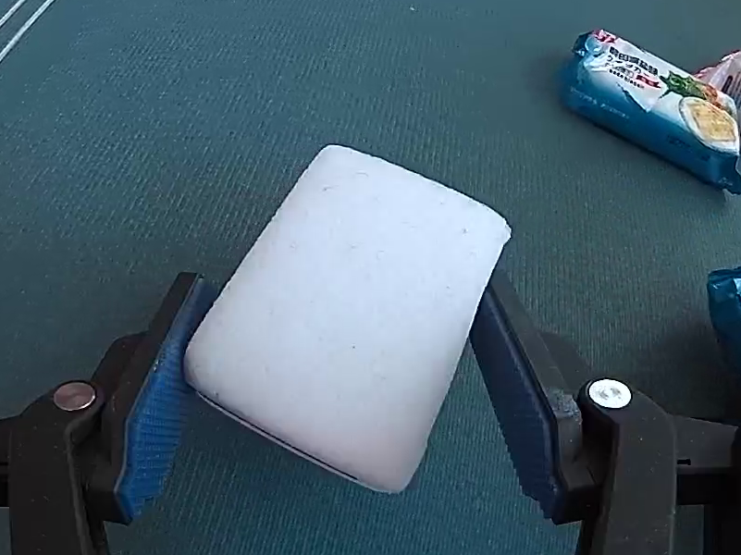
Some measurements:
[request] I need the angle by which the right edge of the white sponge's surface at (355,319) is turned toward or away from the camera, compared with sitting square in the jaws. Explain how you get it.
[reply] Normal (right, down, forward): [0.14, -0.39, -0.91]
Line between the fingertips: [1.00, 0.00, 0.06]
Result: away from the camera by 5°
